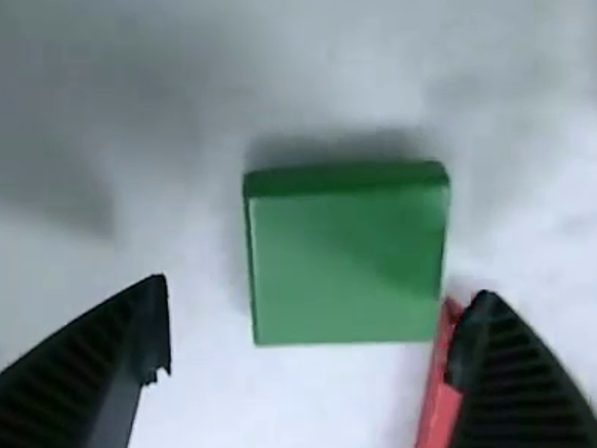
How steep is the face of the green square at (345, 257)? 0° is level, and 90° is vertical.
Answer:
0 degrees
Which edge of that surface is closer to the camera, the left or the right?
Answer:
Left
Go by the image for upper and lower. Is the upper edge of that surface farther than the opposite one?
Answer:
Nope
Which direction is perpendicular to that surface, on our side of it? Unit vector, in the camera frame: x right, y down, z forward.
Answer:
x=0.15, y=0.49, z=-0.86
